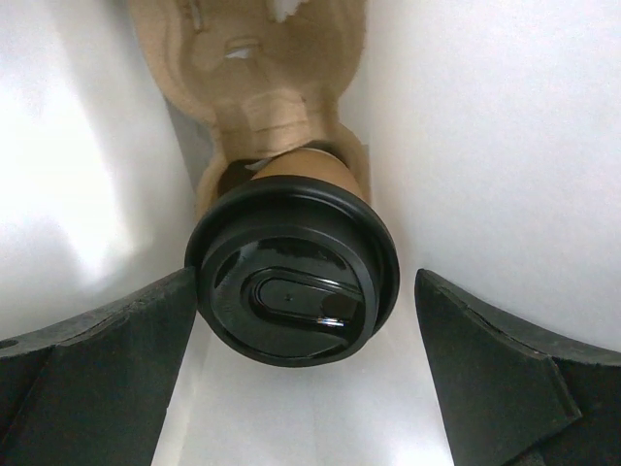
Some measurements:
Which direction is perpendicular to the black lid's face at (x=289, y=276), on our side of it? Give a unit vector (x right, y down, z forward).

[-0.08, 0.46, -0.88]

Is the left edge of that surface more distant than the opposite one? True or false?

true

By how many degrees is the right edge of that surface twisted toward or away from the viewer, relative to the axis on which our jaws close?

toward the viewer by 3 degrees

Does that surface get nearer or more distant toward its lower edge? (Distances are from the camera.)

more distant

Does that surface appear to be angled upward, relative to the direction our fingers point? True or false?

true

